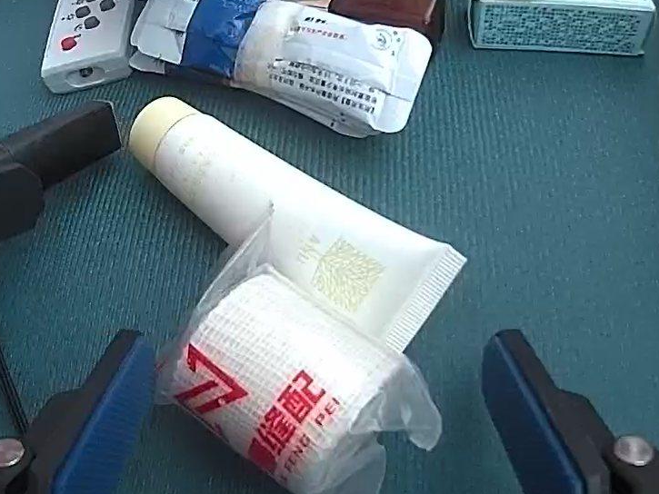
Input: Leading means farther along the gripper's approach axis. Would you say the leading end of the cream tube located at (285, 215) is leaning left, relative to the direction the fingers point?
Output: Yep
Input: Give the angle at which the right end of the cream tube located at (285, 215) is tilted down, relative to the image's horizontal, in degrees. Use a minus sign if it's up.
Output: 34
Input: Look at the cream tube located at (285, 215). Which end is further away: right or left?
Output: Left
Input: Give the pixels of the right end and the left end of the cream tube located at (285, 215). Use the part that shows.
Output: (434, 313) and (138, 114)
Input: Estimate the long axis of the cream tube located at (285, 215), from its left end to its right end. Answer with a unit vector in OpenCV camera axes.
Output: (0.81, 0.54, -0.24)
